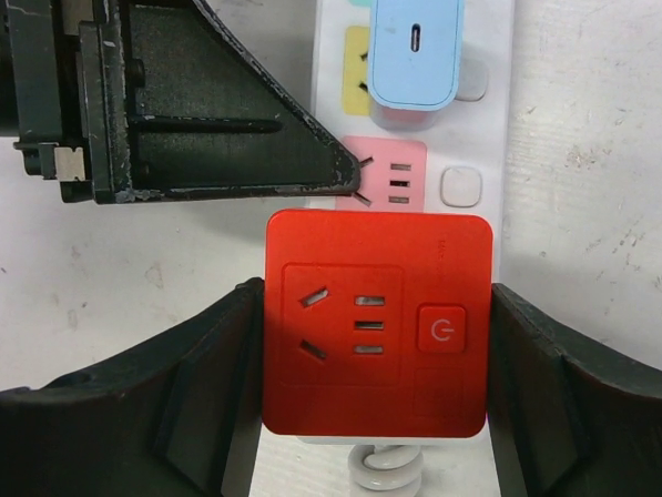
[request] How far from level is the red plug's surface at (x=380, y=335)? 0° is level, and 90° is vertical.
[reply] 13 deg
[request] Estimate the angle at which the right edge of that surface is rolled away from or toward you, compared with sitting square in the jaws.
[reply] 0 deg
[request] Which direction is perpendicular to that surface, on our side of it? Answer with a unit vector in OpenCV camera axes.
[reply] (-0.11, 0.04, -0.99)
